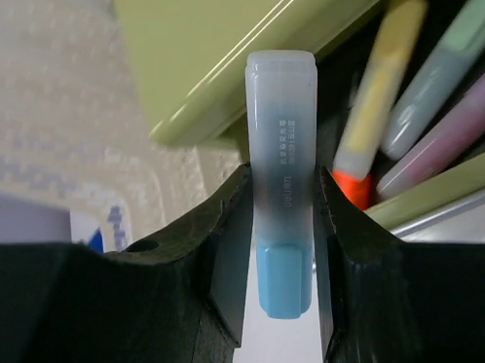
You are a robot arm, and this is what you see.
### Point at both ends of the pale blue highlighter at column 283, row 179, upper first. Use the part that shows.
column 282, row 50 and column 284, row 319

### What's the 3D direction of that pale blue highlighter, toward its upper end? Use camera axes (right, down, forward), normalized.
[-0.05, -0.87, -0.49]

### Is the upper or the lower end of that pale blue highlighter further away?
Lower

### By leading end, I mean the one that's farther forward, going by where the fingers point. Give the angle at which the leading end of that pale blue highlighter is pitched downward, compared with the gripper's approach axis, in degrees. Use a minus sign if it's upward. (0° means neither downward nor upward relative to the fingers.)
-61

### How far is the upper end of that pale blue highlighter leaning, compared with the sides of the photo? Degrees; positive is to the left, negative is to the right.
0

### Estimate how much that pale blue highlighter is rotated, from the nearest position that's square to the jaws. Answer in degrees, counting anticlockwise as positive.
-1

